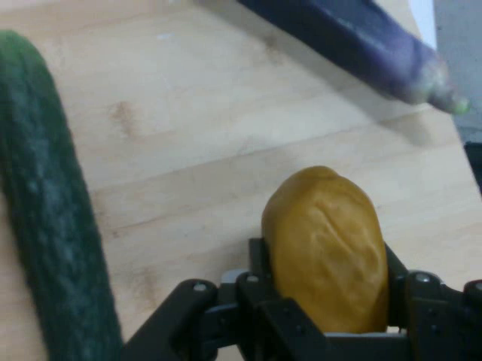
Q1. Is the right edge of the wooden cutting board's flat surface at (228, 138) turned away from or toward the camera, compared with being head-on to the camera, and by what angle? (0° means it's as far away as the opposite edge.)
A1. away from the camera by 3°

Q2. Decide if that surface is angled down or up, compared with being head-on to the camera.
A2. up

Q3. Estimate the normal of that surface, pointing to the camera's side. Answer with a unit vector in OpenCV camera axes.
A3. (0.07, -0.19, -0.98)

